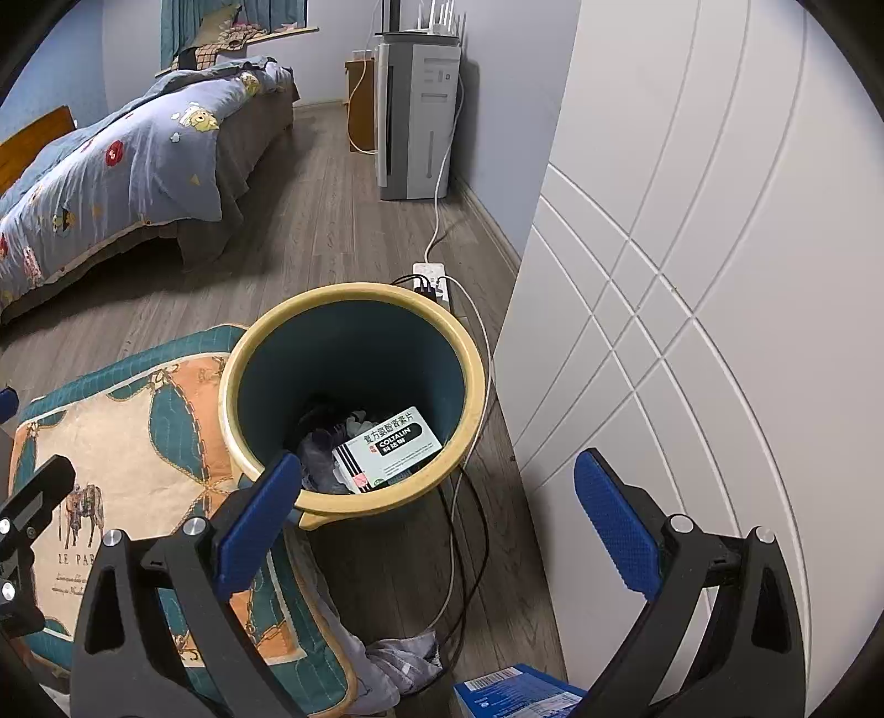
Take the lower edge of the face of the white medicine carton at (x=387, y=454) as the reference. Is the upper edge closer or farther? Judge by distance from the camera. farther
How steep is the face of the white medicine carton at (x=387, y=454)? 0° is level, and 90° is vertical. 5 deg
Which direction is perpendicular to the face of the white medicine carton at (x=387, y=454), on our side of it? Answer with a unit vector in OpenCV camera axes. x=0.14, y=-0.55, z=-0.82
